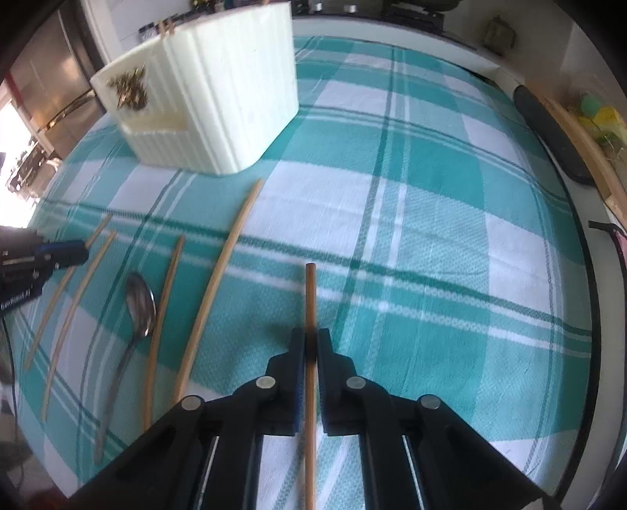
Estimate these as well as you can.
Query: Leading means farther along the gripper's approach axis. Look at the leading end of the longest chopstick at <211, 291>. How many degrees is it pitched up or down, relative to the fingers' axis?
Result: 54° up.
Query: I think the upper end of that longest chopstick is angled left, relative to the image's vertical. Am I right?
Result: No.
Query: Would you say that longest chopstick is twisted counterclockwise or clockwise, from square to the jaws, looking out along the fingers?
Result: Clockwise.
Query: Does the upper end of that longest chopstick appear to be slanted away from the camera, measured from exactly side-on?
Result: Yes.
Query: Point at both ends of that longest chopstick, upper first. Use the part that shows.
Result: <260, 179> and <176, 406>
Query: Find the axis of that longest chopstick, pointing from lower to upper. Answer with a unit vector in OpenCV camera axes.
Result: [0.25, -0.88, 0.41]
